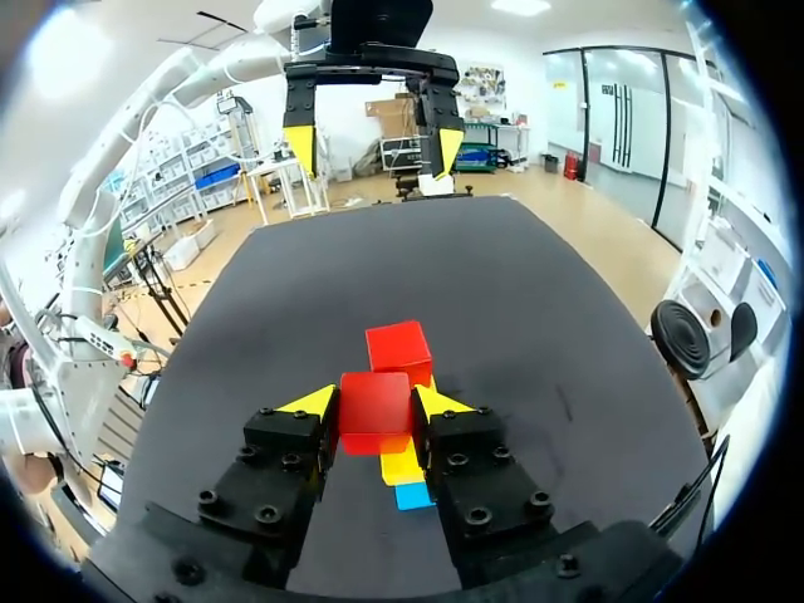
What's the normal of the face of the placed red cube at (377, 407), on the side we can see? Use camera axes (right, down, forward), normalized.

[0.03, -0.70, -0.71]

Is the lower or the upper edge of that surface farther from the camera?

Upper.

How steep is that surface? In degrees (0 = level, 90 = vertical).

8°.

